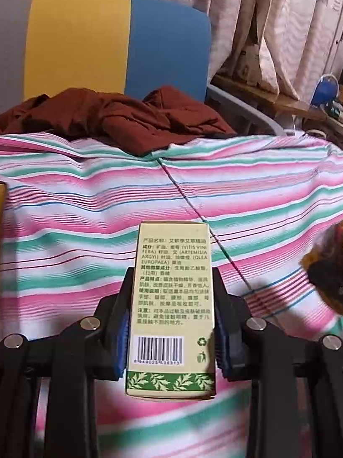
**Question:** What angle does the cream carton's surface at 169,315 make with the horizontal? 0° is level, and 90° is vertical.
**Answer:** 18°

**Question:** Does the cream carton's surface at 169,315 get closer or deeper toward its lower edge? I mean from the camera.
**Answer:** closer

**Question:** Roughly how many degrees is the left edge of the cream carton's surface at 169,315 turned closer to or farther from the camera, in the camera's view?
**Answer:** 0°

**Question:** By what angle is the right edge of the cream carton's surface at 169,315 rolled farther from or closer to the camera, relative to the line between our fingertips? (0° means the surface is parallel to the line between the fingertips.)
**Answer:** 0°

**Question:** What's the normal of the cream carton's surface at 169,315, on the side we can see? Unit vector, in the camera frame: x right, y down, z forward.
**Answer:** x=0.01, y=-0.53, z=-0.85

